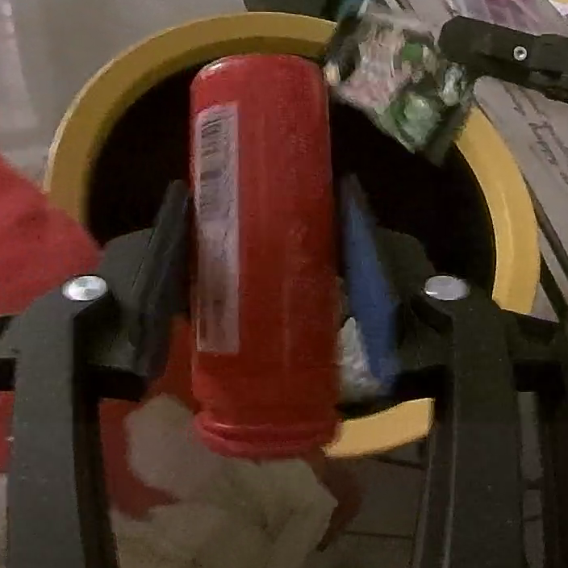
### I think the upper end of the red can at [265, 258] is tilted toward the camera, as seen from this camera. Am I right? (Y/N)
N

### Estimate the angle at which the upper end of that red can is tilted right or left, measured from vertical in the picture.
0°.

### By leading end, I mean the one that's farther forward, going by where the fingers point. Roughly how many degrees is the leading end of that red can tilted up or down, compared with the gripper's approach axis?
42° up.

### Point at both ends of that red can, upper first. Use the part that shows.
[263, 54] and [265, 458]

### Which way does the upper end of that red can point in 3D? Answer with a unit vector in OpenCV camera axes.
x=-0.02, y=-0.99, z=0.15

